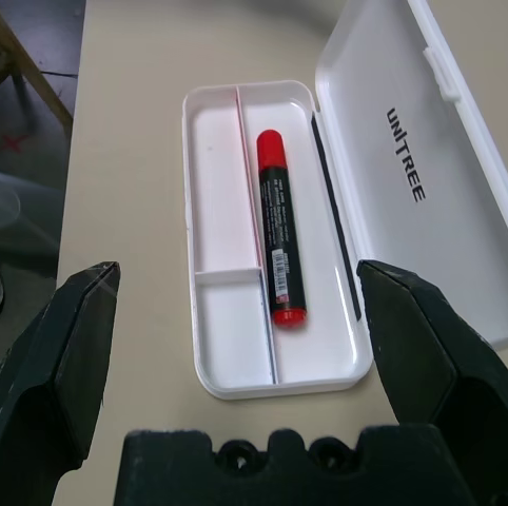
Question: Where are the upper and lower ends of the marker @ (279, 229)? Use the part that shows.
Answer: (270, 129) and (287, 326)

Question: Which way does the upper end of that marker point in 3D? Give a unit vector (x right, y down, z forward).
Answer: [-0.05, -0.90, 0.44]

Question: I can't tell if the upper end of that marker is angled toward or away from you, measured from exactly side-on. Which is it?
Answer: away

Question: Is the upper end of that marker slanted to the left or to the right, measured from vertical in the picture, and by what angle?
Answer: left by 5°

